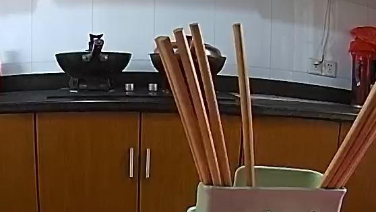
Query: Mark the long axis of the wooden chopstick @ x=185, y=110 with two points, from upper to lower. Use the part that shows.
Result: x=161, y=35 and x=206, y=185
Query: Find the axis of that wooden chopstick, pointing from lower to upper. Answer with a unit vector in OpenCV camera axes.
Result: x=-0.25, y=-0.86, z=-0.44
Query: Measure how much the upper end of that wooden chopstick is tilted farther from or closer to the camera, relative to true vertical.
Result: 24 degrees closer
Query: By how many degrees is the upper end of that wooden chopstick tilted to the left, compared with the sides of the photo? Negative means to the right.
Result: 17
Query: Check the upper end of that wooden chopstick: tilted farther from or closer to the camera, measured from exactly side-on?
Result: Closer
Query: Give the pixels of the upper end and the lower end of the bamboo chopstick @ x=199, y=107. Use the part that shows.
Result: x=177, y=28 and x=218, y=186
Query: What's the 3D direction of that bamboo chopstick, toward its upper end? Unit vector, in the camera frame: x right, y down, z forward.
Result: x=-0.23, y=-0.88, z=-0.42
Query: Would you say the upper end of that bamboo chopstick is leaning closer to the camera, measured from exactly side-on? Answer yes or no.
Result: Yes
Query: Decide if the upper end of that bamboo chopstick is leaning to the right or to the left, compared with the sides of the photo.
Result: Left
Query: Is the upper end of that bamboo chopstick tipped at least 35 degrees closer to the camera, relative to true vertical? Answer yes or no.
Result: No
